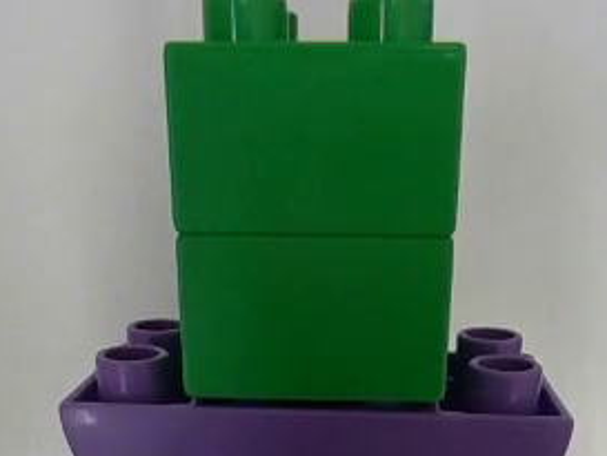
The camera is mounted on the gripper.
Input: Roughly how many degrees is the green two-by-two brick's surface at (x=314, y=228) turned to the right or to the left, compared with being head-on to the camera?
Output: Left by 4 deg
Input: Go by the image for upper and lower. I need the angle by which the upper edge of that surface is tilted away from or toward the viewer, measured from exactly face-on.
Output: Toward by 4 deg
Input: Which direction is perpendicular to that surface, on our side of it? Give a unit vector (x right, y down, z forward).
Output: [-0.09, 0.07, -0.99]
